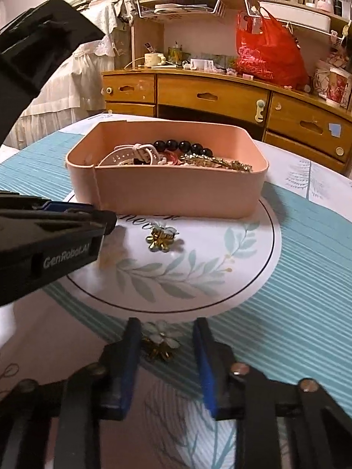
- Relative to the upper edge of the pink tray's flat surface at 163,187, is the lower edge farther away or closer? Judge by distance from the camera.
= Farther away
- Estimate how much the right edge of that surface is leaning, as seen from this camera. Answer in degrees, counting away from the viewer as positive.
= -3
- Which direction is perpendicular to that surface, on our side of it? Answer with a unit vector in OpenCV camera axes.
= x=0.00, y=0.68, z=-0.73
